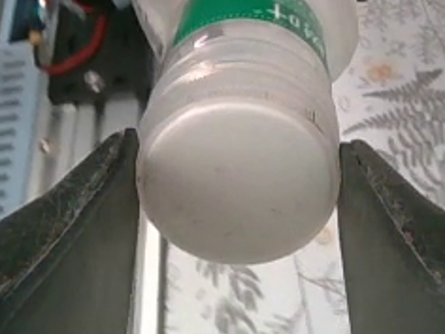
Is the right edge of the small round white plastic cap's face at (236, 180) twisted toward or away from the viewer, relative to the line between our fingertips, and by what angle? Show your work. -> Normal (right, down, forward): [-0.03, 0.60, -0.80]
Line between the fingertips: [1.00, 0.01, -0.04]
Result: 0 deg
